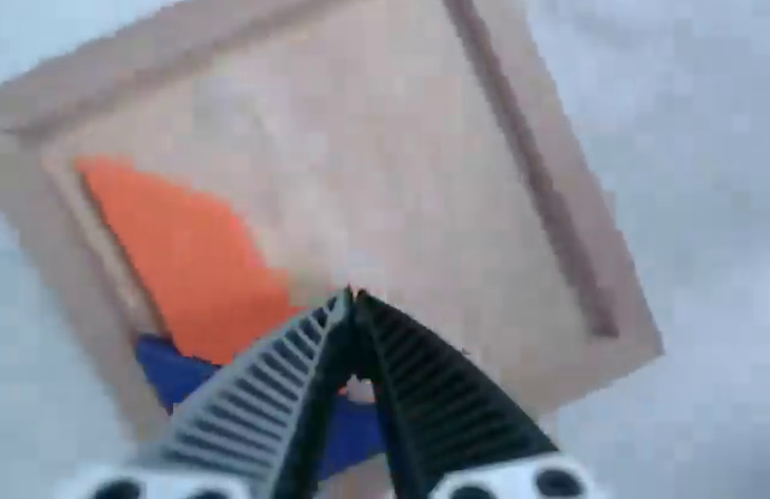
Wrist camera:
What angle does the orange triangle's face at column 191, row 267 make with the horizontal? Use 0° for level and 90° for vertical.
3°
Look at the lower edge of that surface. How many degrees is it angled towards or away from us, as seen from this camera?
away from us by 7°
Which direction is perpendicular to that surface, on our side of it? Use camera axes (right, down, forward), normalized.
[0.14, 0.09, -0.99]
